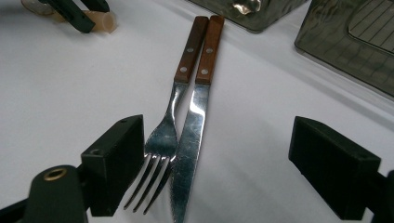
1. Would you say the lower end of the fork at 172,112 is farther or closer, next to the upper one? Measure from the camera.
closer
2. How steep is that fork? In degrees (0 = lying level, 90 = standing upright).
4°
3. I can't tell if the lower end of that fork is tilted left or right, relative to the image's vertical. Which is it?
left
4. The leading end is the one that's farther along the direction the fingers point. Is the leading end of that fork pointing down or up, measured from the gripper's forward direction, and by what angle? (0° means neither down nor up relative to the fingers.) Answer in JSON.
{"direction": "up", "degrees": 41}
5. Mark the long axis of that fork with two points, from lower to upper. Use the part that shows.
142,213 and 201,15
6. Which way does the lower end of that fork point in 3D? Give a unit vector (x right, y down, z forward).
[-0.19, 0.84, -0.51]
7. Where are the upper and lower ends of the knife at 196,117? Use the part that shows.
217,15 and 173,222
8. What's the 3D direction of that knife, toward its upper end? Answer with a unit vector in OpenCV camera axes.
[0.18, -0.84, 0.52]
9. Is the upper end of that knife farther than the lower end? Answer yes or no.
yes
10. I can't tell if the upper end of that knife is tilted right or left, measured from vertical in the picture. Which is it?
right
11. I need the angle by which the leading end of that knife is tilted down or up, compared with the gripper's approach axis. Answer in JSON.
{"direction": "up", "degrees": 41}
